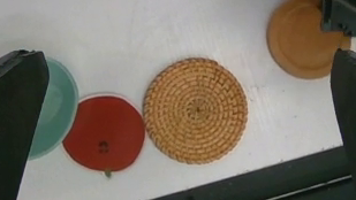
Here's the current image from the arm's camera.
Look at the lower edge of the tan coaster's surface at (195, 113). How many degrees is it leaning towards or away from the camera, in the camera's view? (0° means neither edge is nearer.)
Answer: away by 3°
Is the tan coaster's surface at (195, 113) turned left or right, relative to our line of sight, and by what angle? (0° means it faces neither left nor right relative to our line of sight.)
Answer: right by 3°
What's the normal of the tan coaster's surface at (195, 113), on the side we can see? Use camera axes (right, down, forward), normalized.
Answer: (0.03, 0.03, -1.00)
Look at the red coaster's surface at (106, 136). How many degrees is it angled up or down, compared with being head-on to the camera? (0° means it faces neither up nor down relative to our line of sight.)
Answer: down by 6°
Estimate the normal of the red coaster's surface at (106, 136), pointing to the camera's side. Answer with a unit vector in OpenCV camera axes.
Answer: (0.01, 0.03, -1.00)
